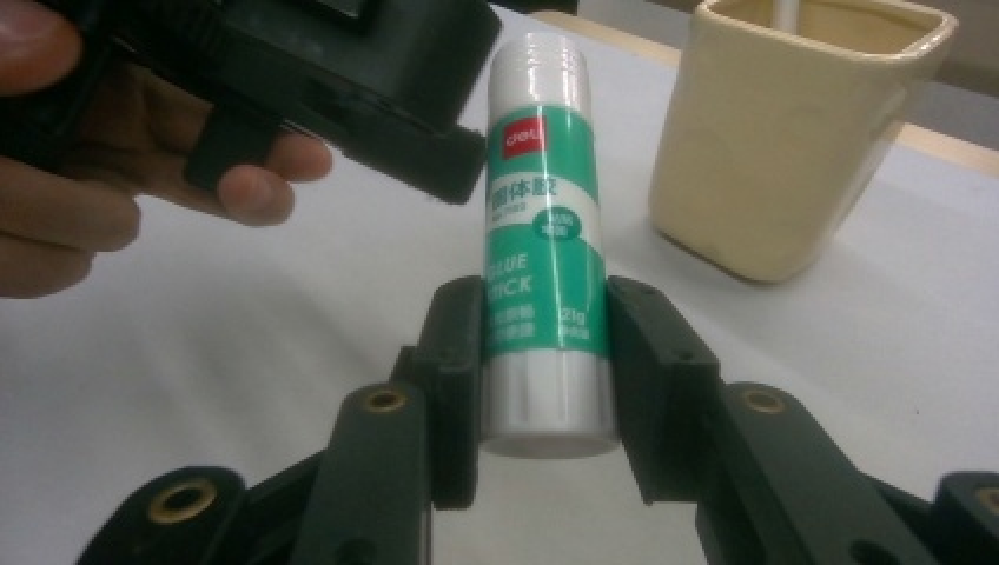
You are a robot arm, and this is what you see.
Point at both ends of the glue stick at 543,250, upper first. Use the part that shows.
537,33 and 548,458
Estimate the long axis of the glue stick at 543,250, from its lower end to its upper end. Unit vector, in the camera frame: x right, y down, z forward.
[0.02, -0.89, 0.45]
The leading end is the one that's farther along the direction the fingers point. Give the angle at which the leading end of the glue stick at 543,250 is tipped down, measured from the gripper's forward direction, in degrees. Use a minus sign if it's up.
-46
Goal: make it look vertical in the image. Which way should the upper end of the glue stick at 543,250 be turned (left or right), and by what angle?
turn it right by 1°
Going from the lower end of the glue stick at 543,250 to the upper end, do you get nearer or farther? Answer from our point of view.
farther
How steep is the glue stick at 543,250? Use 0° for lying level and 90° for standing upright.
19°
